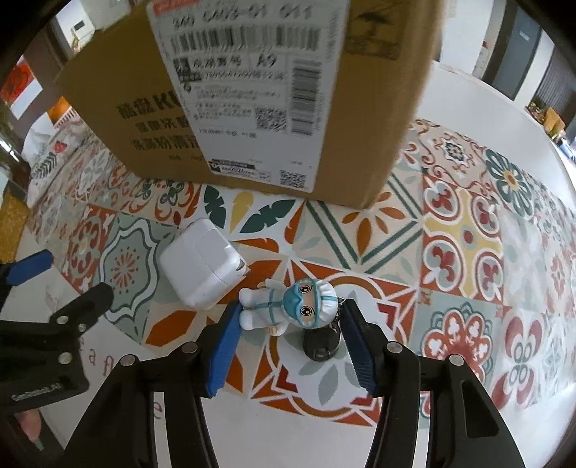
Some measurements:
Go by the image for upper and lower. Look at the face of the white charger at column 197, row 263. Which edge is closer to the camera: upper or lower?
lower

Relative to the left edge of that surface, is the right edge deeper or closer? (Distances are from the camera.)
closer

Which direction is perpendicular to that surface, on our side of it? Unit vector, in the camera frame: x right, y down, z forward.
(-0.09, -0.41, -0.91)

